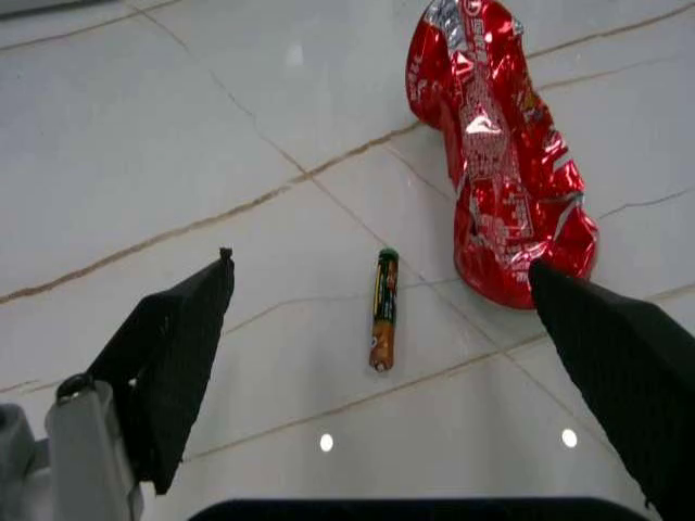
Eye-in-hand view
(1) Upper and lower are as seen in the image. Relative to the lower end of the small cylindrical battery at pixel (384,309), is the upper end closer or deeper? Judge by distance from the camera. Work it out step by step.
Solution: Ends: upper (388,248); lower (380,371)
Axis, lower to upper (right, down, forward): x=0.13, y=-0.78, z=0.61
Result: deeper
